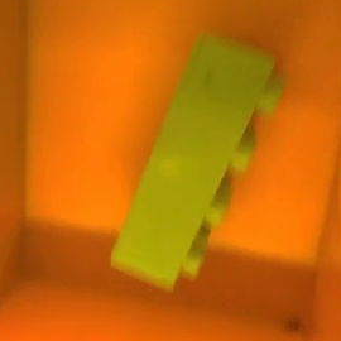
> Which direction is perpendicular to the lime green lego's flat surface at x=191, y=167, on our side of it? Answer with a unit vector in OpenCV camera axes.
x=-0.13, y=0.17, z=-0.98
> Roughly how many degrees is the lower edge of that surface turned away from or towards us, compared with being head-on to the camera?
9° away.
